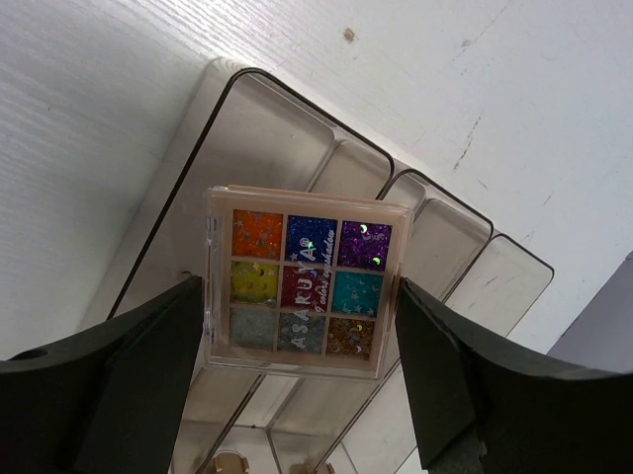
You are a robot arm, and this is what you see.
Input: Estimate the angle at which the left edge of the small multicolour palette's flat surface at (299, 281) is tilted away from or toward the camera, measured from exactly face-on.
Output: 0 degrees.
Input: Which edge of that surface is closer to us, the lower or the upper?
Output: The upper edge.
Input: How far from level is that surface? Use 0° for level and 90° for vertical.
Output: 23 degrees.
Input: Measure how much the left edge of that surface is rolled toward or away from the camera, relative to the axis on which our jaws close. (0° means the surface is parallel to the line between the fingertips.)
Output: Toward the camera by 3 degrees.
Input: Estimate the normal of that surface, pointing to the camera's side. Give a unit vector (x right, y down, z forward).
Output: (0.04, 0.25, -0.97)
